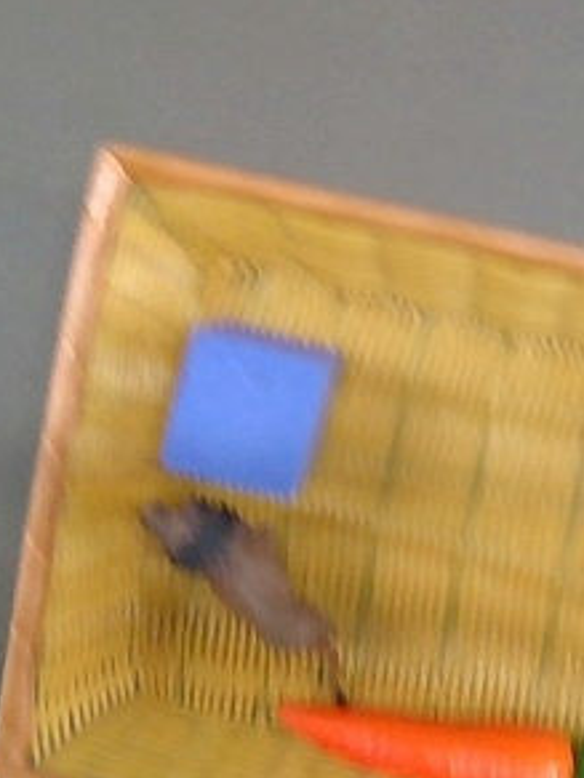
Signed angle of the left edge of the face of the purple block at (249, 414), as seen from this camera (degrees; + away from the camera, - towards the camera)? 12
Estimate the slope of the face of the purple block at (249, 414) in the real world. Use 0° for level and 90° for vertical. 5°
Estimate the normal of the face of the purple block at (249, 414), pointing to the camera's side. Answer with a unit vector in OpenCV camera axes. (-0.18, 0.06, -0.98)
